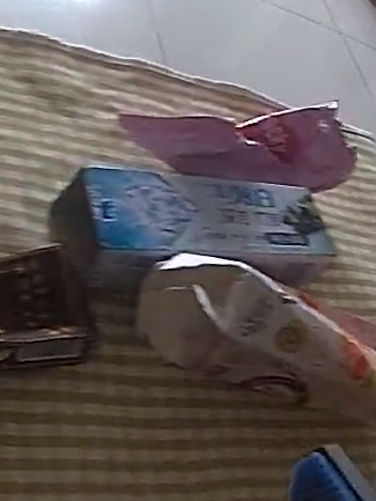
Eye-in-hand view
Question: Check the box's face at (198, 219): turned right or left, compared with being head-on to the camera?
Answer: right

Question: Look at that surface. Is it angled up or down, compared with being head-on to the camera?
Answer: up

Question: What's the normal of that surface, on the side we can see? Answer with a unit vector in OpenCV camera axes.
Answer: [0.50, -0.53, -0.69]

